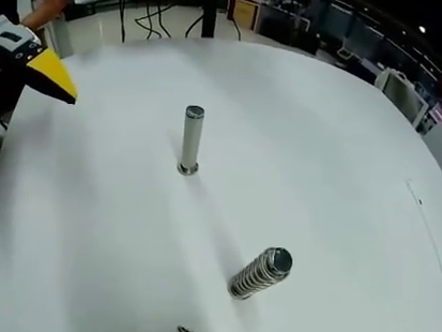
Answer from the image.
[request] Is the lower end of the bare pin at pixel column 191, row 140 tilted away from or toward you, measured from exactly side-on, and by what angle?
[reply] away from me by 43 deg
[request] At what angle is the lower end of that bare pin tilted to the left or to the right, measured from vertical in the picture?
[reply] to the left by 7 deg
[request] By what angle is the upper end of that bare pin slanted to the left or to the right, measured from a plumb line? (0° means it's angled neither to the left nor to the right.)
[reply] 0 deg
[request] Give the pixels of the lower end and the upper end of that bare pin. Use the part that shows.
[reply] column 187, row 175 and column 195, row 105
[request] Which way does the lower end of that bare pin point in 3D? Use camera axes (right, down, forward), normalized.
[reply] x=-0.21, y=0.65, z=0.73
